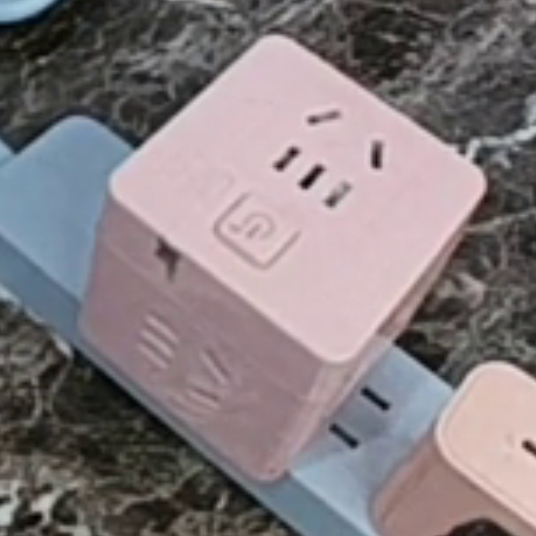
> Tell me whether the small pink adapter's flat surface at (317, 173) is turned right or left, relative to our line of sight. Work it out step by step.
Normal (right, down, forward): [0.22, -0.52, -0.83]
Result: right
